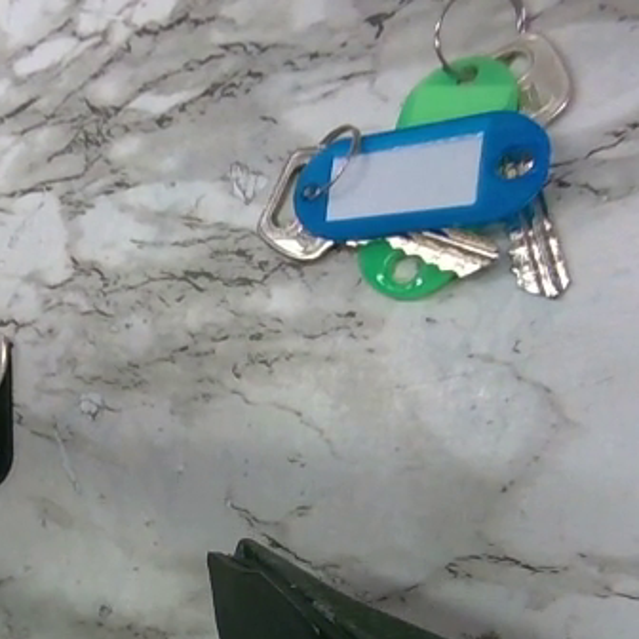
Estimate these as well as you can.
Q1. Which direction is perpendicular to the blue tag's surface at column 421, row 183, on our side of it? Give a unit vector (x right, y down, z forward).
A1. (-0.35, -0.21, -0.91)

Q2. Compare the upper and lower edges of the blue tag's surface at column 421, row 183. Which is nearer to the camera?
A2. lower

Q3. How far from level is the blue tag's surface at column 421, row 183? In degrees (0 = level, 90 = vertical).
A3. 2°

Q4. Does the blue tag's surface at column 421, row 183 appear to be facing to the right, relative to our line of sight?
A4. no

